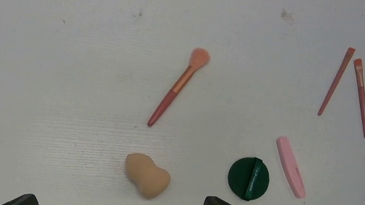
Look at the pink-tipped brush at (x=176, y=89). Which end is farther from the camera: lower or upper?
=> The upper end.
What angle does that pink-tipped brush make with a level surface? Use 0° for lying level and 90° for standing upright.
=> 1°.
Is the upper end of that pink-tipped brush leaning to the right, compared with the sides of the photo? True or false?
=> True.
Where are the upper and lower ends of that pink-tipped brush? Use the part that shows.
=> (x=206, y=50) and (x=148, y=125)
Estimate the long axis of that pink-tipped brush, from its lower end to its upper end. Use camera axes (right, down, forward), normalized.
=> [0.56, -0.74, 0.37]
